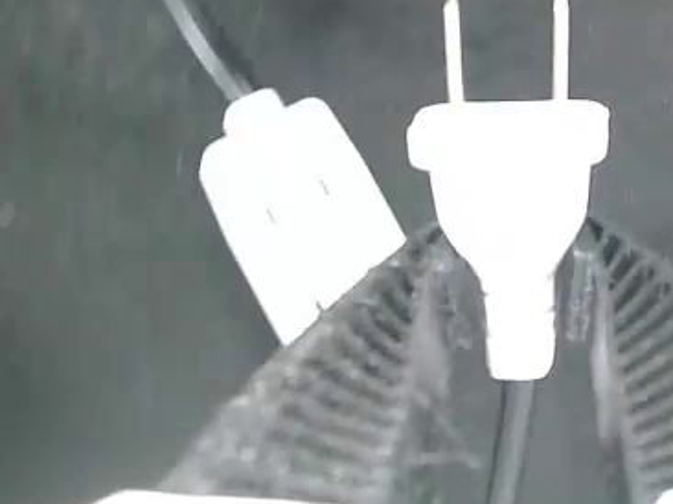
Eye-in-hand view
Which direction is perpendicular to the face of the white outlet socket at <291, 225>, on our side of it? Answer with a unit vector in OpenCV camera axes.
[0.03, 0.00, -1.00]
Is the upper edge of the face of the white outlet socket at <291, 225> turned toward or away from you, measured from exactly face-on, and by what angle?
Away by 2 degrees.
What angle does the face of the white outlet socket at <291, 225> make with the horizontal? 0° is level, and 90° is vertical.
6 degrees.
